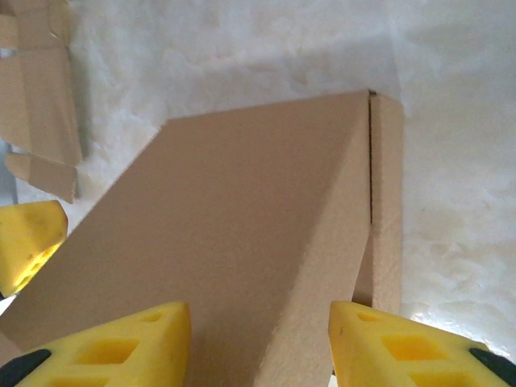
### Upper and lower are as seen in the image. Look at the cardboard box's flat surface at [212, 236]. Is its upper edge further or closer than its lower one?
Further.

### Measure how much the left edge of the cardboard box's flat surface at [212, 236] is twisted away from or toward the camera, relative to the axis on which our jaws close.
Away by 23°.

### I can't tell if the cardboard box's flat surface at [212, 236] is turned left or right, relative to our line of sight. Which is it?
Left.

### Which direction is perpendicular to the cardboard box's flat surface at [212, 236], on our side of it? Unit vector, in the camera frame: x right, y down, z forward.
x=-0.39, y=-0.65, z=-0.64

